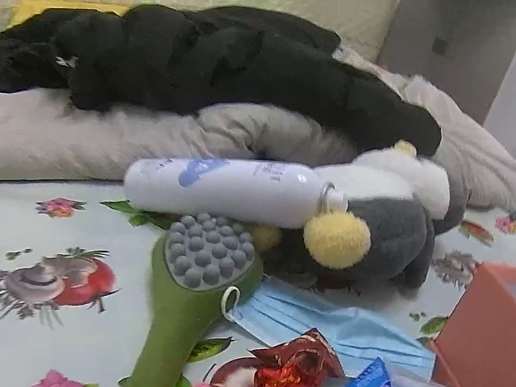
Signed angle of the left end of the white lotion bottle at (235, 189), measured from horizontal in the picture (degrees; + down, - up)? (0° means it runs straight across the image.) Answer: -6
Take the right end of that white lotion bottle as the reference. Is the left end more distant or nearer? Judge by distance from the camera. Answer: More distant
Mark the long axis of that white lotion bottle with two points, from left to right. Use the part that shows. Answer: (124, 181) and (347, 205)
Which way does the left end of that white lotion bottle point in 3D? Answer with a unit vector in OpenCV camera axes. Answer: (-0.89, -0.11, 0.43)
